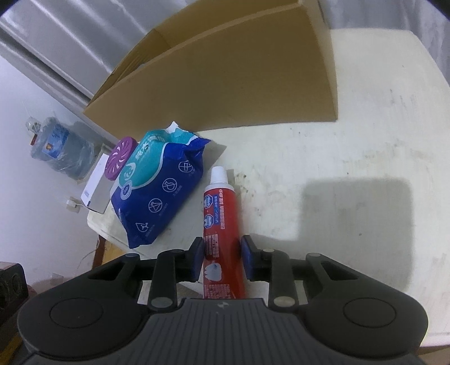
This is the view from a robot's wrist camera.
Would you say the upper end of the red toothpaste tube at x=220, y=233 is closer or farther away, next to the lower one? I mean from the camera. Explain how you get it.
Ends: upper x=217, y=166; lower x=224, y=299
Axis, lower to upper (right, down, forward): [-0.06, -0.85, 0.53]
Result: Farther away
